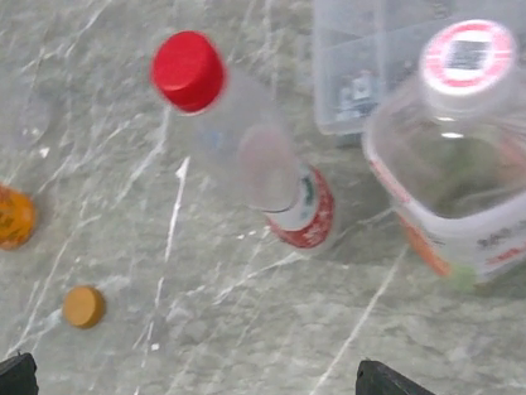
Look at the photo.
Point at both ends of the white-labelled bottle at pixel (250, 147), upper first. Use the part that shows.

(165, 41) and (328, 245)

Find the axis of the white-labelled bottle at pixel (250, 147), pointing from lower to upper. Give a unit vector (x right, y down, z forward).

(-0.43, -0.48, -0.76)

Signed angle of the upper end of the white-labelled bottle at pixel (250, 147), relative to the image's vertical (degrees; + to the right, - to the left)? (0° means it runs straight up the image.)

-39

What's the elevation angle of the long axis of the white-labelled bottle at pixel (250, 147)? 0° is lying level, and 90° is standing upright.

78°

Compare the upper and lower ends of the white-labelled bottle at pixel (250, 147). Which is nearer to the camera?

the upper end

